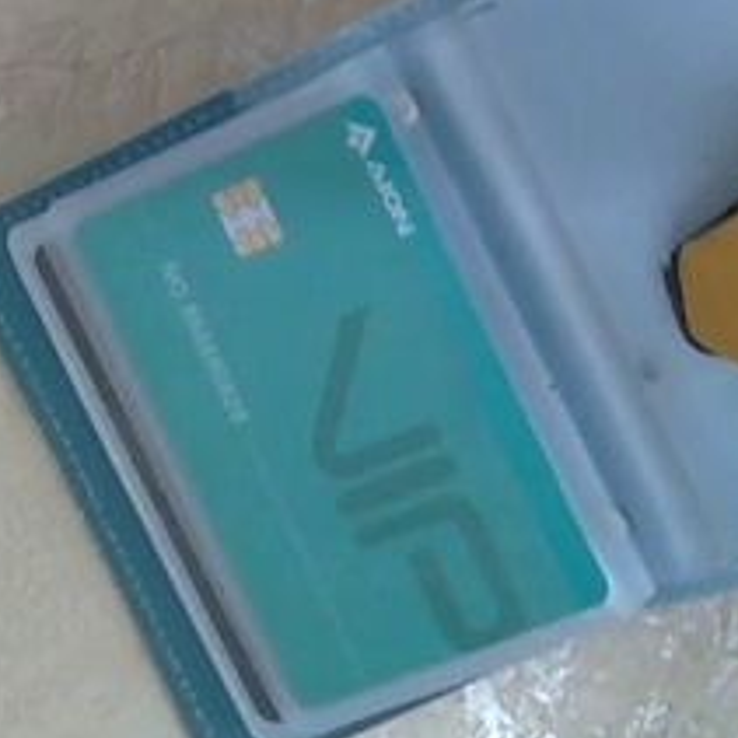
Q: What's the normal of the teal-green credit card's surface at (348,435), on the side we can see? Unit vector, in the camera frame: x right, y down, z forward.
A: [-0.19, 0.35, -0.92]
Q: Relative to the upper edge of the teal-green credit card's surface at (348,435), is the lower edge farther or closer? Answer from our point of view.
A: Farther
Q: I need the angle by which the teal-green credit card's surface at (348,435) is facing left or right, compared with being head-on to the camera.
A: Left by 13 degrees
